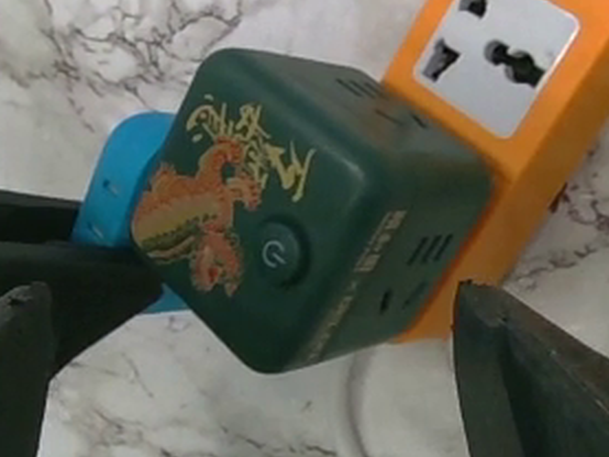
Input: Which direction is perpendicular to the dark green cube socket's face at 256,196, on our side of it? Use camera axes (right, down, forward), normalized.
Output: [-0.57, 0.05, -0.82]
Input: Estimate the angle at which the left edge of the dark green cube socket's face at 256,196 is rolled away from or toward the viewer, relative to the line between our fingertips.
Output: 35° away.
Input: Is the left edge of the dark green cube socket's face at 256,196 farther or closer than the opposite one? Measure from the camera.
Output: Farther.
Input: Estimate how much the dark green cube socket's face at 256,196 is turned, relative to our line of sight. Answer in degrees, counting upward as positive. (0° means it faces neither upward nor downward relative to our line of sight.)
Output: -1
